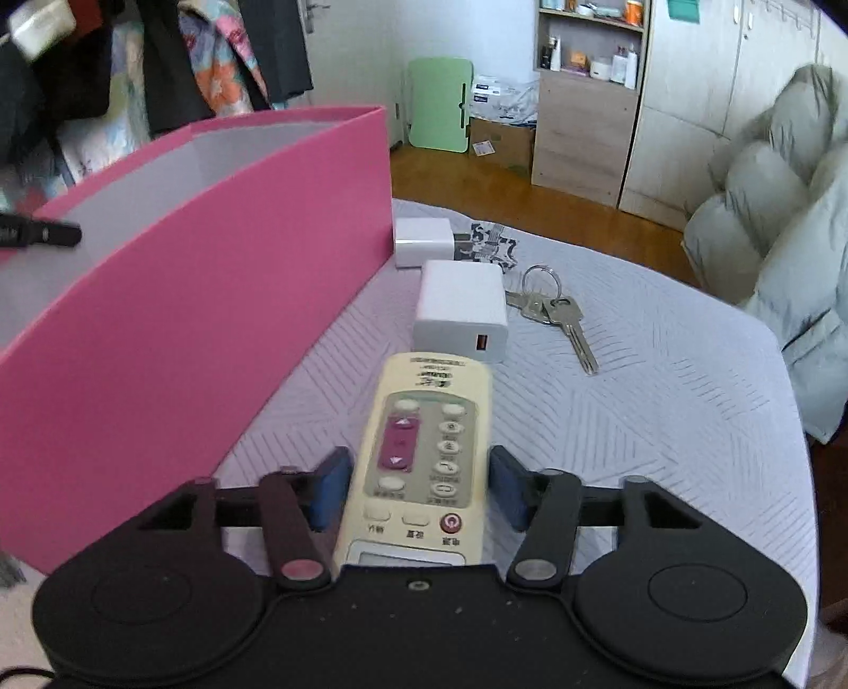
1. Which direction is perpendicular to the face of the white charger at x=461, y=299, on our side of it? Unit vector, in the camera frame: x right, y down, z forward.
[0.02, -0.71, -0.70]
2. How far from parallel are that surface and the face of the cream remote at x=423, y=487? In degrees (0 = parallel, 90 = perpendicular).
3 degrees
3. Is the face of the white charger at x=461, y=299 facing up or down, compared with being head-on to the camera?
up
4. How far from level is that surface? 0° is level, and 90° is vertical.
1 degree
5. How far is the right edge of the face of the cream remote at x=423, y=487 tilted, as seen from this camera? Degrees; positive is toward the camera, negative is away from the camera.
2
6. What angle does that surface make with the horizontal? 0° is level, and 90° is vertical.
3 degrees
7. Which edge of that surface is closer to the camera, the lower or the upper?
lower
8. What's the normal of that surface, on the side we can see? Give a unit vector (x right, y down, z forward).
[-0.03, -0.69, -0.72]
